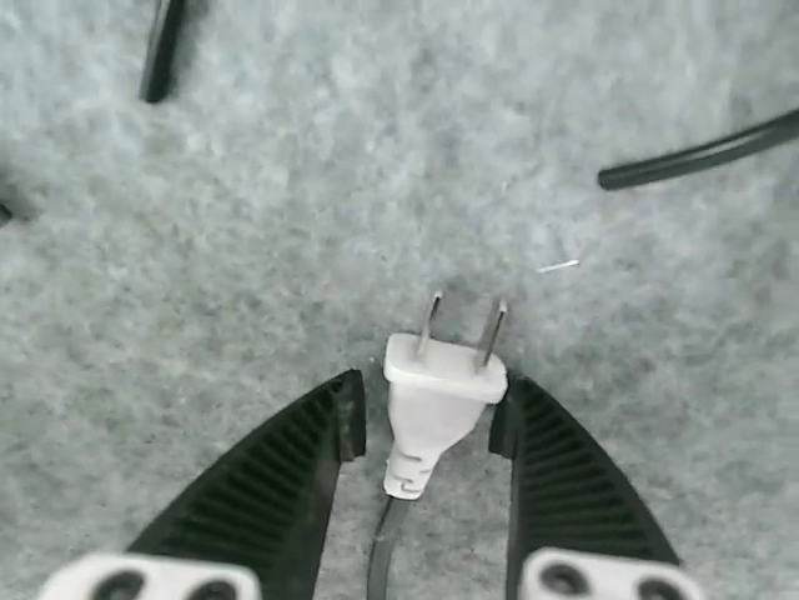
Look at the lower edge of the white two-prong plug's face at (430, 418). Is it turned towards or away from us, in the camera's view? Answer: Away from us.
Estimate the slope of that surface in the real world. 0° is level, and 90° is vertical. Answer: 9°.
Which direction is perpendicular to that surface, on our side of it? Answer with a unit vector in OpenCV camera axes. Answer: [-0.01, 0.57, -0.82]
